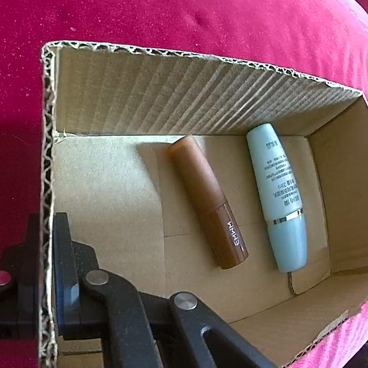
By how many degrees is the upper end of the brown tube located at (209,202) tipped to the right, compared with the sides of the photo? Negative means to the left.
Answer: -23
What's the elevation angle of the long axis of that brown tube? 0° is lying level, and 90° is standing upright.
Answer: 1 deg
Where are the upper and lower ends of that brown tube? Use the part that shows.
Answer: (179,139) and (234,266)
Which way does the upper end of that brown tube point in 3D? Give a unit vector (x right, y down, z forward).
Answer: (-0.44, -0.90, 0.04)
